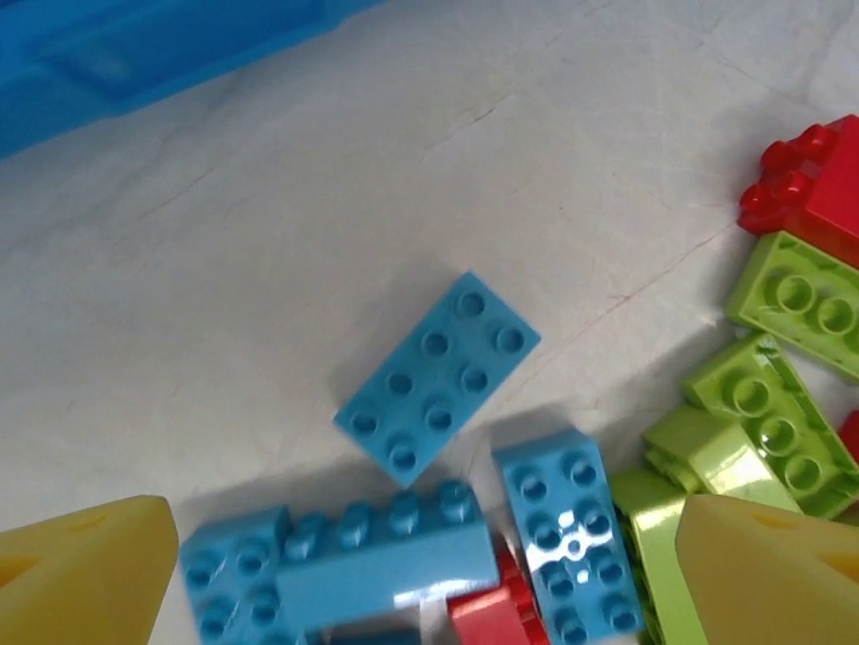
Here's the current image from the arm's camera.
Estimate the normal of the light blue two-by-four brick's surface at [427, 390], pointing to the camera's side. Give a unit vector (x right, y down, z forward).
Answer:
[0.06, 0.03, -1.00]
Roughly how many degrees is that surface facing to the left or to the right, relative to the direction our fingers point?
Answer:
3° to the right.
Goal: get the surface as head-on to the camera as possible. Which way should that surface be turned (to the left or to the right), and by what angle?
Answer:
Turn it 3° to the left.
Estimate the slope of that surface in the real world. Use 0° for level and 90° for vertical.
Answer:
1°.
